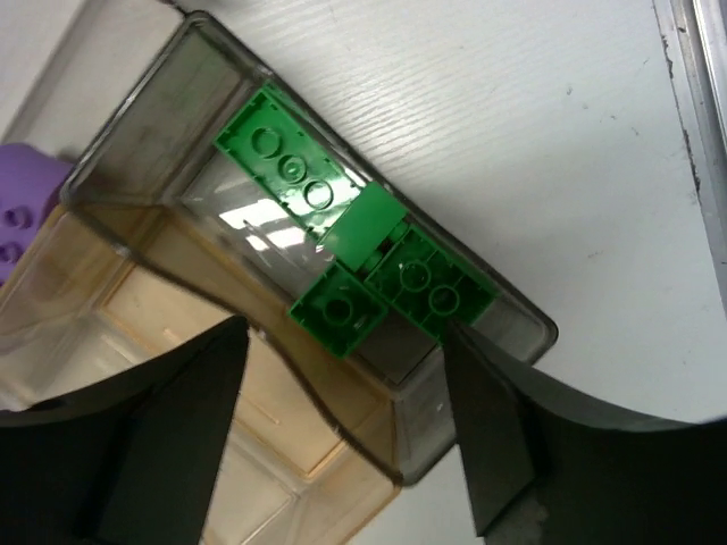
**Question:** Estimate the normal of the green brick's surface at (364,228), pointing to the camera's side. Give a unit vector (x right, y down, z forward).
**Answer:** [-0.03, 0.12, -0.99]

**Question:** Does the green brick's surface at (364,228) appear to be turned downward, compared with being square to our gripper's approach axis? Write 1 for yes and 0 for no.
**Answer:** 0

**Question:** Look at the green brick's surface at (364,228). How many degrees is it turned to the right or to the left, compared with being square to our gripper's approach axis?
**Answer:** to the left by 2°

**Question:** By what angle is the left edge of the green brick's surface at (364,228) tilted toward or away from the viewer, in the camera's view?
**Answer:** away from the viewer by 2°

